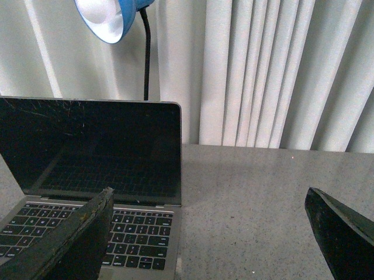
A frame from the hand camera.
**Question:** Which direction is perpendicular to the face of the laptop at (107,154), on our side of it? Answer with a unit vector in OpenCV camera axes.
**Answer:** x=-0.07, y=0.59, z=-0.81

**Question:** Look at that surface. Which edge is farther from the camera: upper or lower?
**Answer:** The lower edge.

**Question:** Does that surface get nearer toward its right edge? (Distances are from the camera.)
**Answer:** Yes.

